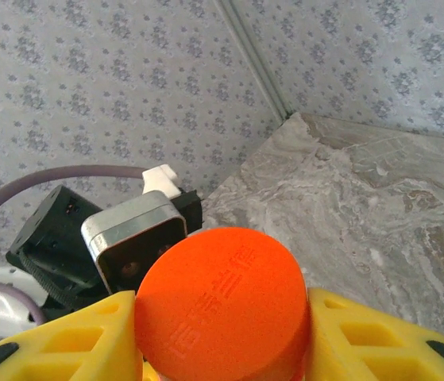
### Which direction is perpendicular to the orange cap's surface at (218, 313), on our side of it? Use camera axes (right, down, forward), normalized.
(-0.11, -0.71, -0.70)

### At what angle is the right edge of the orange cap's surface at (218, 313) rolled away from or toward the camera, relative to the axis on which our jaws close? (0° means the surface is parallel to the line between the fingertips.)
6° toward

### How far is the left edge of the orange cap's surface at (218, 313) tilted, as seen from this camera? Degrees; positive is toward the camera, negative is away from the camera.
-7

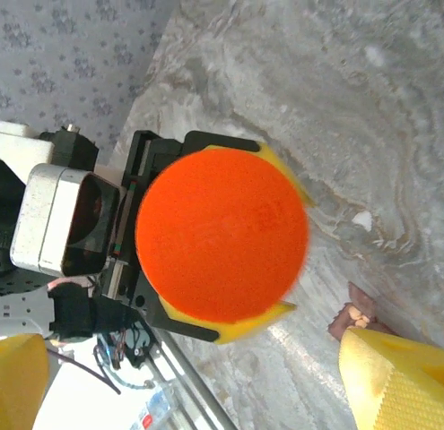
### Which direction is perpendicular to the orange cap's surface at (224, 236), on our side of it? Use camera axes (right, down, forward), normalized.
(-0.12, -0.06, -0.99)

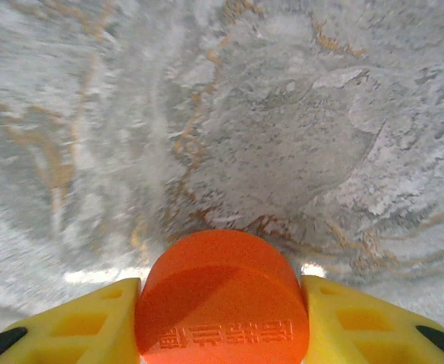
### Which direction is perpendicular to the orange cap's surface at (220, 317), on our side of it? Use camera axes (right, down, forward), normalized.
(0.00, 0.29, -0.96)

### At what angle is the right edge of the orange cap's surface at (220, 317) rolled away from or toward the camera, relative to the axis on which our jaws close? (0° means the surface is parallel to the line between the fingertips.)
1° toward

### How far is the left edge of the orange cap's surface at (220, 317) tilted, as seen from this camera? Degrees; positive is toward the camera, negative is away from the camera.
-1

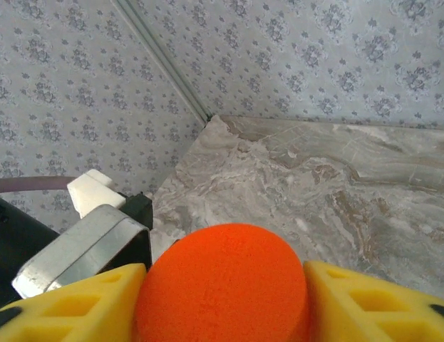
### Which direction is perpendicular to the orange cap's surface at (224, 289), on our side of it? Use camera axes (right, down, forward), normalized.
(-0.11, -0.78, -0.62)

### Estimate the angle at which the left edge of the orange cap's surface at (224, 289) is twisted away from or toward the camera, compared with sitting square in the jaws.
5° away

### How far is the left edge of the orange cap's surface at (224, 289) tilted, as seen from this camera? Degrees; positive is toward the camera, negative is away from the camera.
-7

